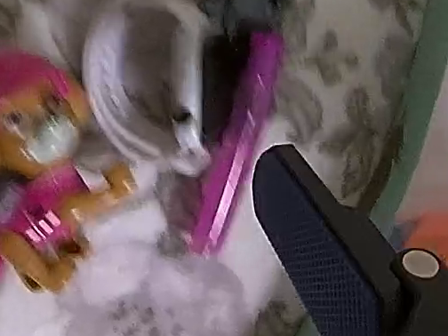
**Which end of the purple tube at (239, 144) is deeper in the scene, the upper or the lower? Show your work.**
Ends: lower (199, 254); upper (272, 32)
Axis, upper to lower (right, down, forward): (-0.30, 0.92, 0.23)
Result: the lower end

